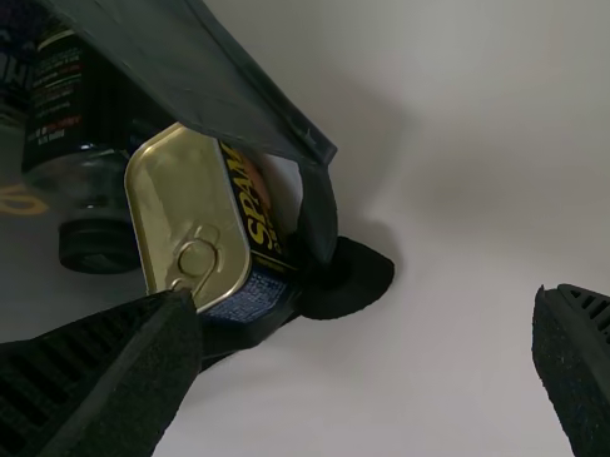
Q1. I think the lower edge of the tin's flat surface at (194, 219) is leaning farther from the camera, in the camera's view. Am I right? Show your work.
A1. Normal (right, down, forward): [-0.44, -0.29, -0.85]
Result: No.

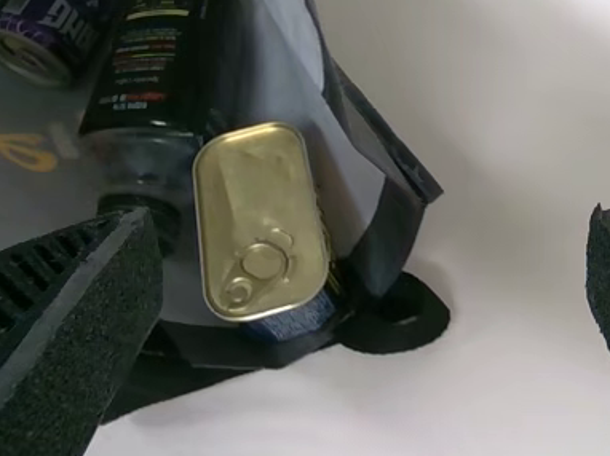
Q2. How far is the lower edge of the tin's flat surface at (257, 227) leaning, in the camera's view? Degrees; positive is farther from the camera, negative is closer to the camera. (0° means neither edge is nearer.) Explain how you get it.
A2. Normal (right, down, forward): [-0.20, -0.43, -0.88]
Result: -27

